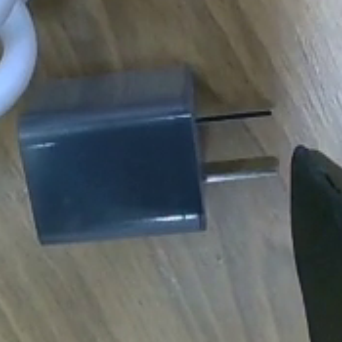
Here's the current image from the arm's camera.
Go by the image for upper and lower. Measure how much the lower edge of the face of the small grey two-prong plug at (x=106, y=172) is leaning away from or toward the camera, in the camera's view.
Away from the camera by 23 deg

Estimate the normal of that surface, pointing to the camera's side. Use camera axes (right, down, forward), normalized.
x=-0.03, y=0.39, z=-0.92

